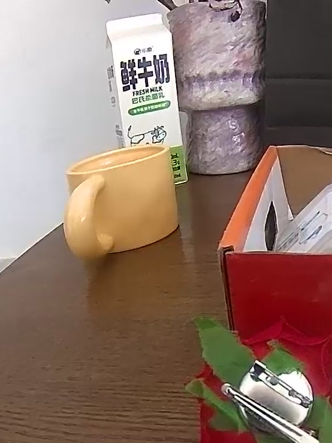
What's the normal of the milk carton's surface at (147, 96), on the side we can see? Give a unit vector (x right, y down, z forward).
(0.25, 0.25, -0.93)
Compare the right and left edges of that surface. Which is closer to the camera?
The left edge.
